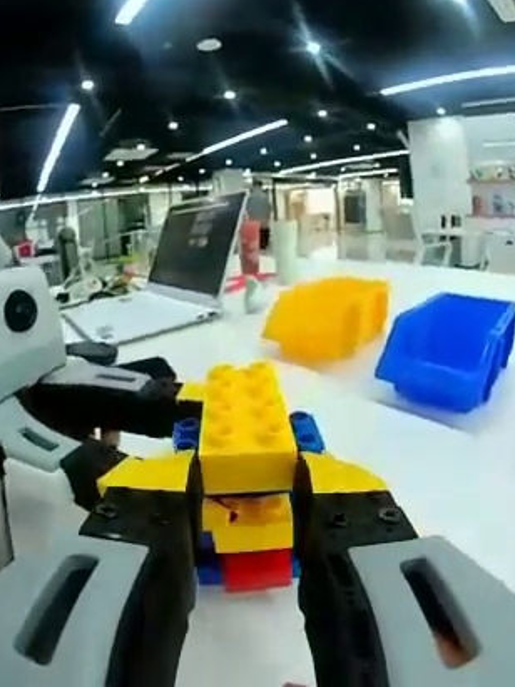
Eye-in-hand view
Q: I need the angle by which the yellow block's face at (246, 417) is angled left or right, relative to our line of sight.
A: Left by 6 degrees
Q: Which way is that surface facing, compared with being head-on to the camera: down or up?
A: Up
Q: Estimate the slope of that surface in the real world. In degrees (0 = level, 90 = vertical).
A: 5 degrees
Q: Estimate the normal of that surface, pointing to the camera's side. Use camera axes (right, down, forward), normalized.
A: (-0.05, -0.91, -0.42)
